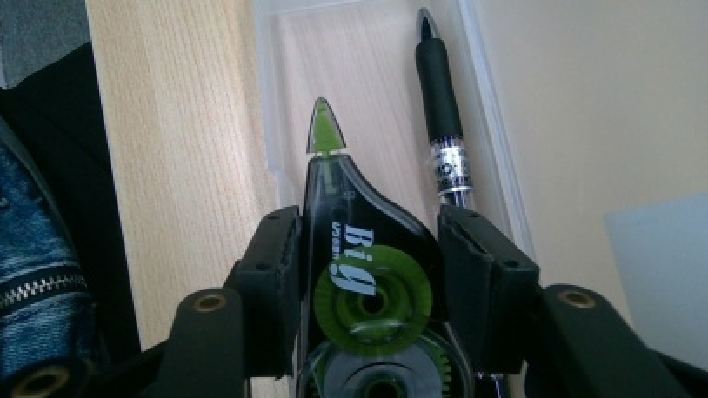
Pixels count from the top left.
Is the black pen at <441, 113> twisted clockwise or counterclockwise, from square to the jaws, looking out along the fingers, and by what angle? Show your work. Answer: Ends: upper <422, 9>; lower <459, 209>
Axis, lower to upper (right, down, forward): x=-0.12, y=-0.97, z=0.21
Fingers: x=-0.04, y=-0.28, z=0.96
Result: 8° counterclockwise
